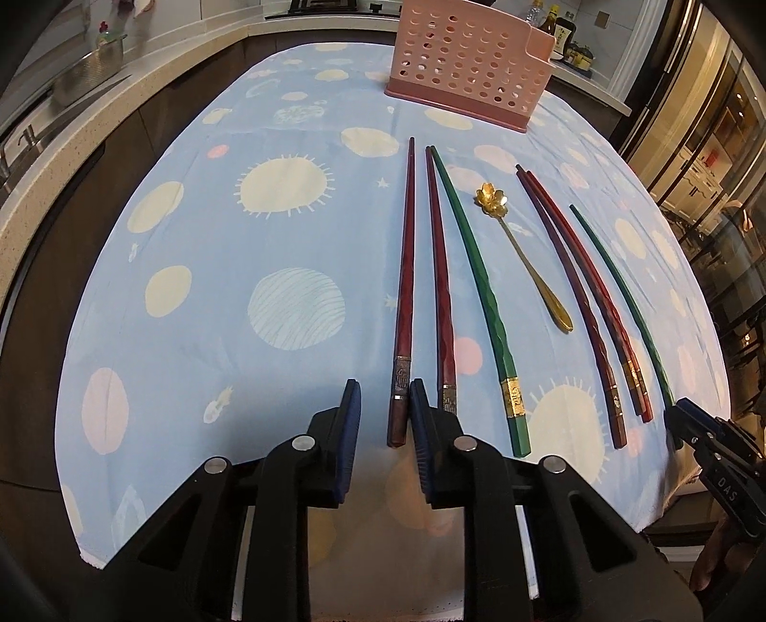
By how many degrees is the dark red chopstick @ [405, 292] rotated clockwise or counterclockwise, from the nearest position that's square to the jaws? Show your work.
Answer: Ends: upper [411, 137]; lower [396, 447]
Axis, lower to upper (right, down, forward): [0.08, -0.87, 0.48]
Fingers: [-0.01, -0.27, 0.96]
Result: Clockwise by 6°
